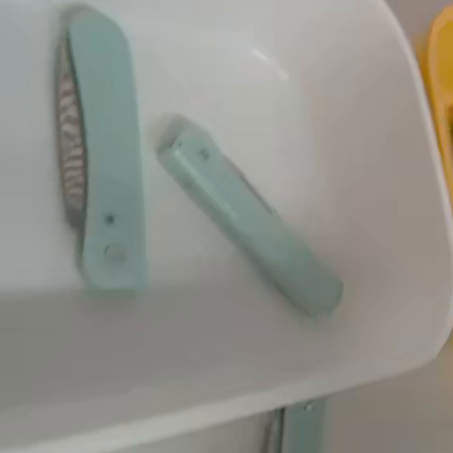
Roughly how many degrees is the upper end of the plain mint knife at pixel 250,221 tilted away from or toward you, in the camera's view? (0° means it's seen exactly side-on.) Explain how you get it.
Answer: Ends: upper 165,126; lower 333,314
Axis, lower to upper (right, down, forward): x=-0.66, y=-0.69, z=-0.31
Result: toward by 19 degrees
